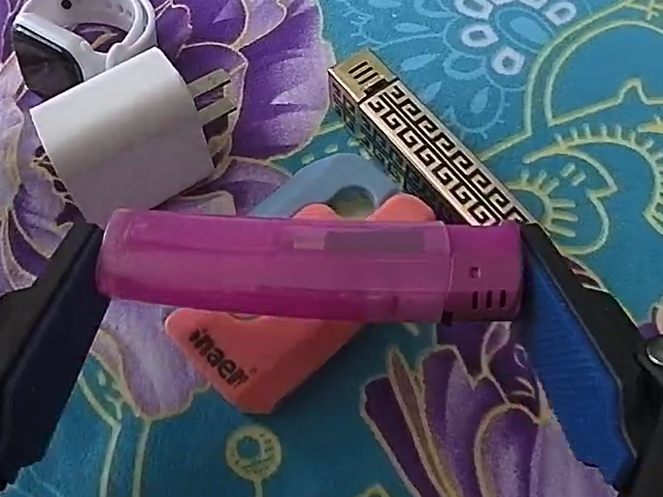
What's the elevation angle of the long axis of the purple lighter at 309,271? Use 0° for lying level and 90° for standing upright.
3 deg

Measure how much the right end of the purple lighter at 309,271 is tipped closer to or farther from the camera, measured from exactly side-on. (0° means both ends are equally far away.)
8 deg closer

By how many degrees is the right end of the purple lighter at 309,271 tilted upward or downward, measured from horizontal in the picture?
3 deg down

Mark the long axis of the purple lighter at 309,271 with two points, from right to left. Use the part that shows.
521,272 and 98,253

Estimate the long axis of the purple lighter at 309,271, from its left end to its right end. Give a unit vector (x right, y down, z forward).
x=1.00, y=0.03, z=-0.09

